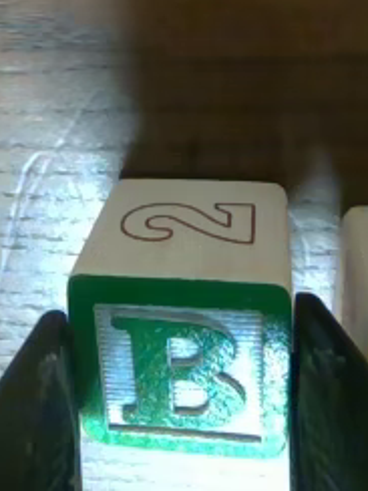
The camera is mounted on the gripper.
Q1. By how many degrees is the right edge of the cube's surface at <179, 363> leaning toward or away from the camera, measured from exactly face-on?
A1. Toward by 8 degrees.

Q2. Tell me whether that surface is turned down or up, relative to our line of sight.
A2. Down.

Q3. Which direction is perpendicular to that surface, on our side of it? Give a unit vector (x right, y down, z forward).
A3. (-0.11, 0.42, -0.90)

